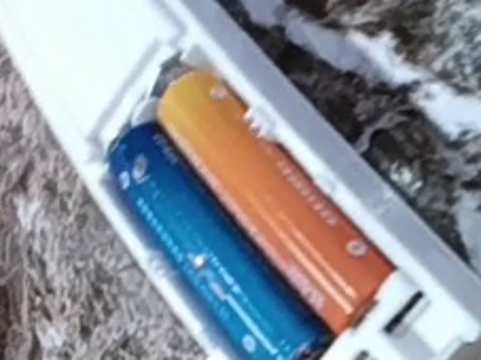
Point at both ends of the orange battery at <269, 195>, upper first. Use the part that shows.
<176, 79> and <367, 307>
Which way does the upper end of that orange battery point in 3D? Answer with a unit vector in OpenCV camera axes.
x=-0.56, y=-0.66, z=0.51
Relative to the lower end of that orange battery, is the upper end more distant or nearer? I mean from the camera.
More distant
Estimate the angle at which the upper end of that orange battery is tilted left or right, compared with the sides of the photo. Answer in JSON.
{"direction": "left", "degrees": 40}
